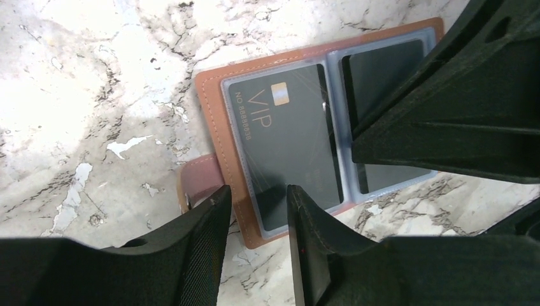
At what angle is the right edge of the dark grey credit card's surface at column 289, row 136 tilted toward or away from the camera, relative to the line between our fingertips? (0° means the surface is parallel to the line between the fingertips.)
Away from the camera by 14 degrees.
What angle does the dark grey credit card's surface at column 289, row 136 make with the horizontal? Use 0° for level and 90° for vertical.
4 degrees.
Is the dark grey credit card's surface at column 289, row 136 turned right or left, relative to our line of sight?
Right.
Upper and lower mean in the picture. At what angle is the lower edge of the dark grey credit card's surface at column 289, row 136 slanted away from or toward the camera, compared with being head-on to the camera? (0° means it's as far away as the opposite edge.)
Away from the camera by 8 degrees.
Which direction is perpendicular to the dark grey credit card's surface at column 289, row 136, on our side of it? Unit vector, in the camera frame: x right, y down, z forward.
[0.24, 0.18, -0.95]
